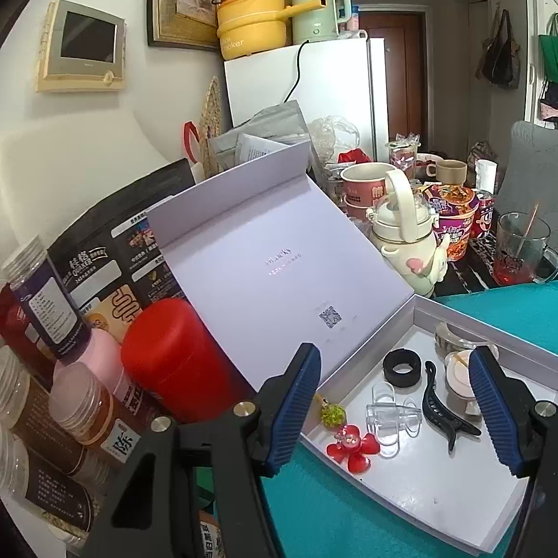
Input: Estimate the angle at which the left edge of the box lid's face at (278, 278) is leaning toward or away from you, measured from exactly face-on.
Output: toward by 7°
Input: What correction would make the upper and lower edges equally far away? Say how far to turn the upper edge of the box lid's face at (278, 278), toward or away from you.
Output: turn it toward me by 26°
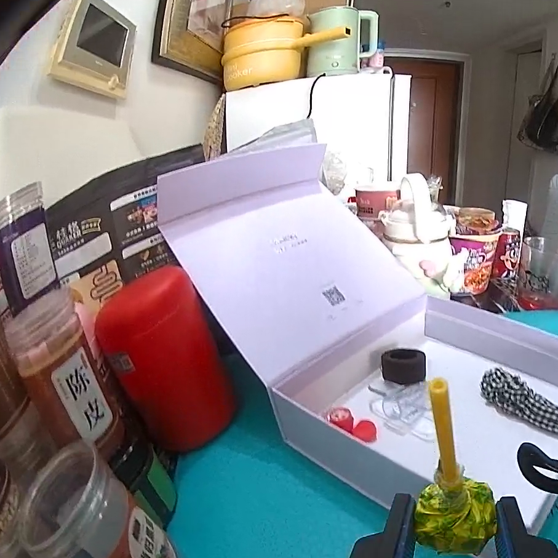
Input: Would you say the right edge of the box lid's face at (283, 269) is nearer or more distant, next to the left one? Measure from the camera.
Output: more distant
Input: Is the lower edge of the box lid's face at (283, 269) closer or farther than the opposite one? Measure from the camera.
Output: closer
